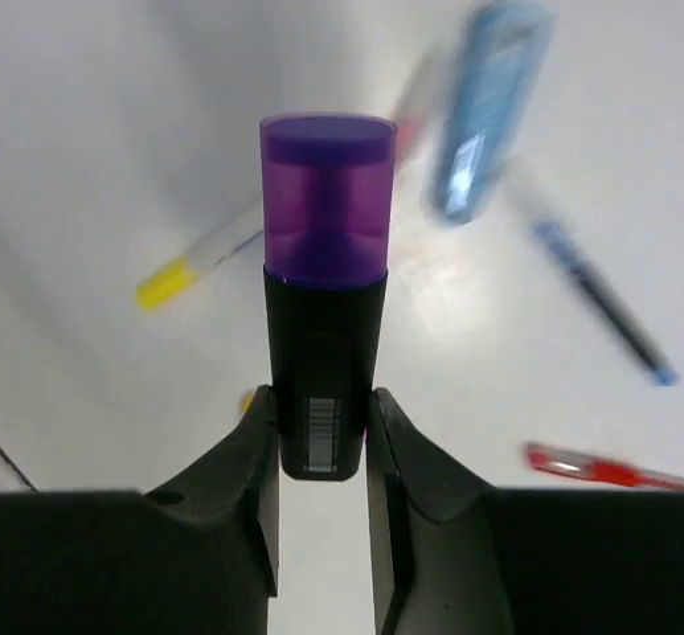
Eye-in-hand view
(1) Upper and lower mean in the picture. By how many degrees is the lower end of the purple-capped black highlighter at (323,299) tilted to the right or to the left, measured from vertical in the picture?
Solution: 3° to the left
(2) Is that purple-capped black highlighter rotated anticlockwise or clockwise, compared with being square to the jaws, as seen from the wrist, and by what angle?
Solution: 3° clockwise
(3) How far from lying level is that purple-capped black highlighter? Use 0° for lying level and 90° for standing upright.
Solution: 12°
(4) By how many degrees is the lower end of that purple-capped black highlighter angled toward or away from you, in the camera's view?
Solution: 37° away from me
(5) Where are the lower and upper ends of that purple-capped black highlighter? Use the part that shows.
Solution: (315,478) and (332,114)
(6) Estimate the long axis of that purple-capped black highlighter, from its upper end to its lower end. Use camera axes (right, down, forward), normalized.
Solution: [-0.06, 0.83, 0.56]
